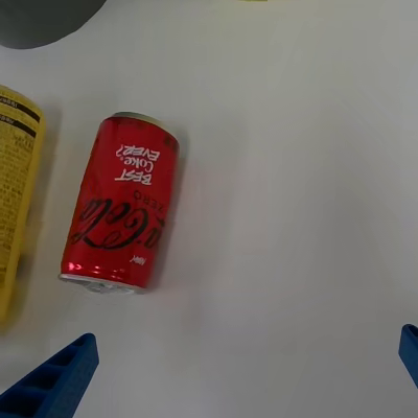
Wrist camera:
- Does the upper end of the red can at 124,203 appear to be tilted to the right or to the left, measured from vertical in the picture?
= to the right
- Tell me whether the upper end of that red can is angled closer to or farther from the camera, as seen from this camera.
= farther from the camera
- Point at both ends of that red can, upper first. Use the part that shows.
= 146,116 and 101,291
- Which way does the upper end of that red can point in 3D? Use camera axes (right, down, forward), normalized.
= [0.18, -0.94, 0.29]
